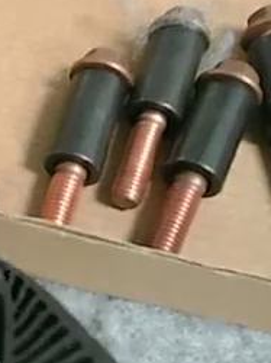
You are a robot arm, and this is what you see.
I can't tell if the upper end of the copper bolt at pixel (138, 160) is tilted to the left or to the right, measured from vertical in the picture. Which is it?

right

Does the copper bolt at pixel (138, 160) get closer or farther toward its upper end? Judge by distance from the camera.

farther

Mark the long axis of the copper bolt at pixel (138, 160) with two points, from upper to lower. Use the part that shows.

(156, 111) and (121, 209)

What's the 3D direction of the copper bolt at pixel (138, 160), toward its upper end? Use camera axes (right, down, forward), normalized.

(0.29, -0.85, 0.44)

